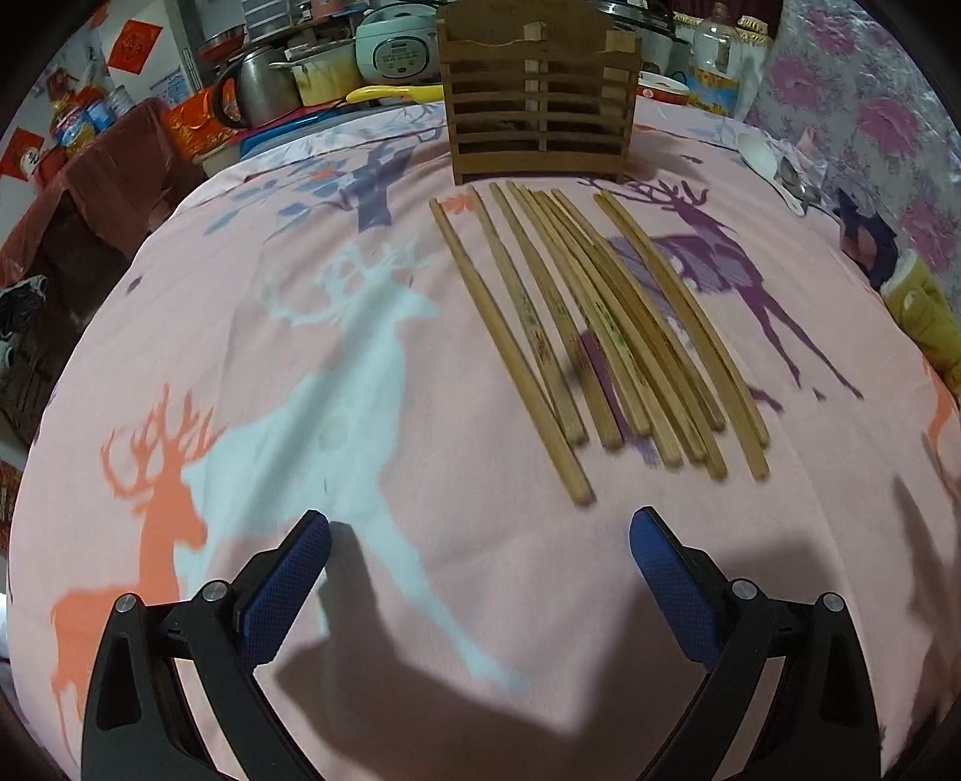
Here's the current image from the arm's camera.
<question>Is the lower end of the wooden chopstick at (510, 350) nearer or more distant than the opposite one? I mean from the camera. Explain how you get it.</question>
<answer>Ends: lower (585, 505); upper (429, 200)
Axis, upper to lower (right, down, forward): [0.32, 0.77, -0.55]
Result: Nearer.</answer>
